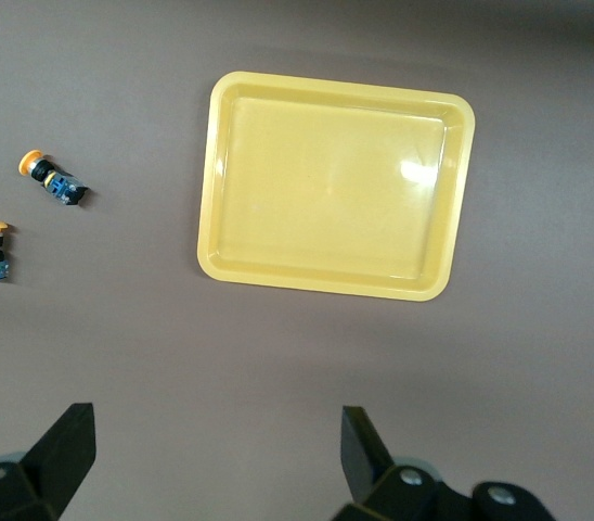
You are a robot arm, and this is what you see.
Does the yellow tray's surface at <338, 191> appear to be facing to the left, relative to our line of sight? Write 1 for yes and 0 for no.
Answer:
0
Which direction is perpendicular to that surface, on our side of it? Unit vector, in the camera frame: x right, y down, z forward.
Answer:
x=0.10, y=0.14, z=-0.99
